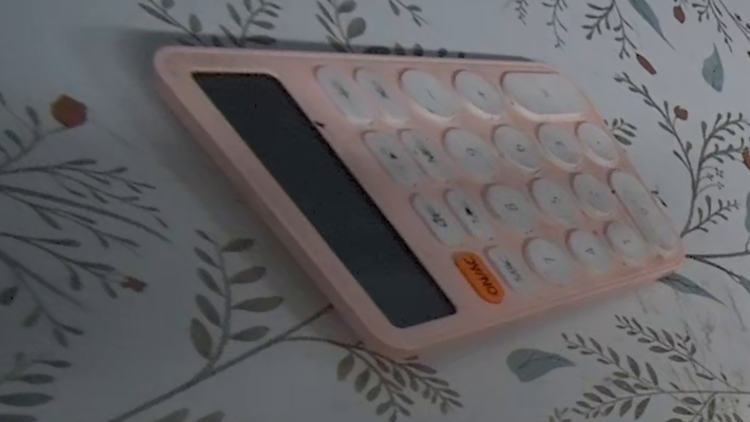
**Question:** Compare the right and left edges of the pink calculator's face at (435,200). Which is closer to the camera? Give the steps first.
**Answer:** Normal (right, down, forward): x=0.33, y=-0.56, z=-0.76
Result: the left edge

